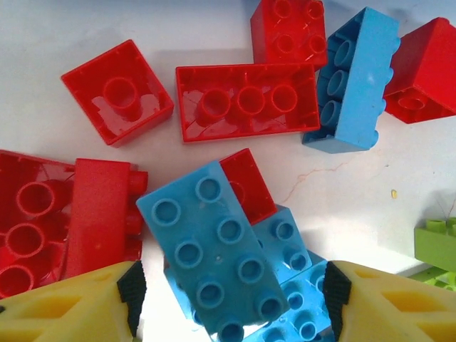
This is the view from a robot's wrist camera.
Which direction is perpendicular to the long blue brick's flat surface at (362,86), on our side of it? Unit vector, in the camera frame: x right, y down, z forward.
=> x=0.21, y=0.01, z=-0.98
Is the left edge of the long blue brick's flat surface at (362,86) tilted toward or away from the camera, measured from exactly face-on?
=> toward
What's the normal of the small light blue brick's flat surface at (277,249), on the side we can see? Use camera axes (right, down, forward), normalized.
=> x=0.22, y=0.00, z=-0.97
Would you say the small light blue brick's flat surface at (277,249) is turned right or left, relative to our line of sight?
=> right
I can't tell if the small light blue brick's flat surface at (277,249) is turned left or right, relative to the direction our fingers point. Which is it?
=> right
